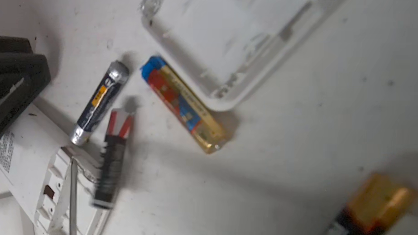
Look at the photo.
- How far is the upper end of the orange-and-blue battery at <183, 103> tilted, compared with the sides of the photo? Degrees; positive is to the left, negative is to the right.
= 40
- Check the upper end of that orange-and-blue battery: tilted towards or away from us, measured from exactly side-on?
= away
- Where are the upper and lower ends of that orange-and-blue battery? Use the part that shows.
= <147, 60> and <220, 147>
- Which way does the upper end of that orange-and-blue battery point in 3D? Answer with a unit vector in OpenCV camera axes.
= (-0.62, -0.71, 0.33)
